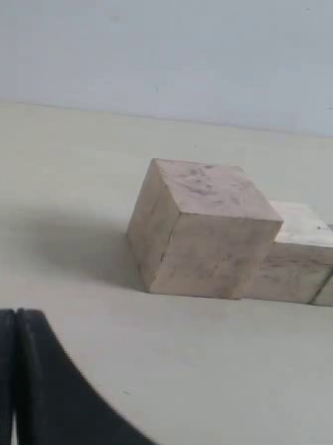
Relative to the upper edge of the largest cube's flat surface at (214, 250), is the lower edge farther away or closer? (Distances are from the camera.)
Farther away
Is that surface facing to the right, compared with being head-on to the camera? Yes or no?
Yes
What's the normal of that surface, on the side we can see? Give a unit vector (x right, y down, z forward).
(0.21, 0.61, -0.77)
